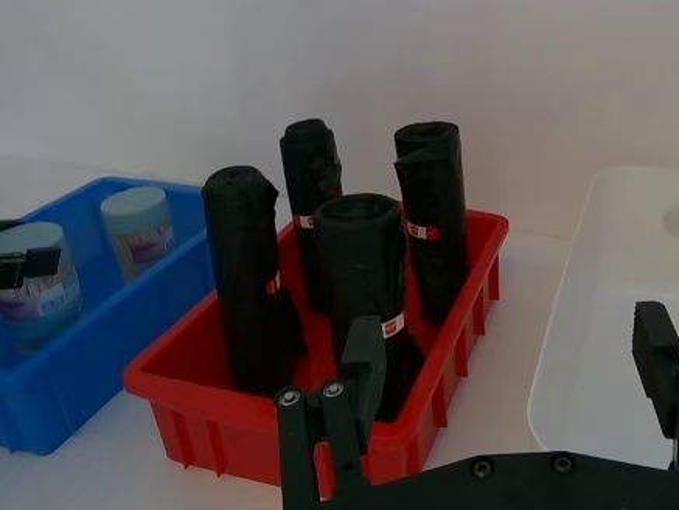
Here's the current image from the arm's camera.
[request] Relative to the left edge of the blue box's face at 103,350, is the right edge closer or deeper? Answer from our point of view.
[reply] deeper
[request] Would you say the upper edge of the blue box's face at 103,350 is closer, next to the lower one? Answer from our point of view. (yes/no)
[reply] yes
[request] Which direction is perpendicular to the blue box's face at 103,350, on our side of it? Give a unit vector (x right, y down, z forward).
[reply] x=0.89, y=0.21, z=-0.41
